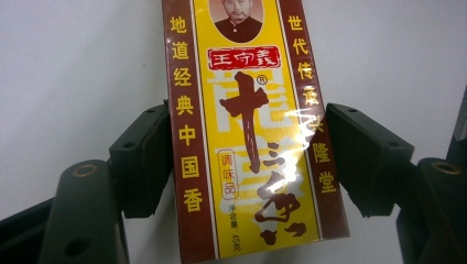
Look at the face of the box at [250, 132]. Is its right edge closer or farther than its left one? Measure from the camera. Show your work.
Normal (right, down, forward): [0.12, -0.21, -0.97]
Result: farther

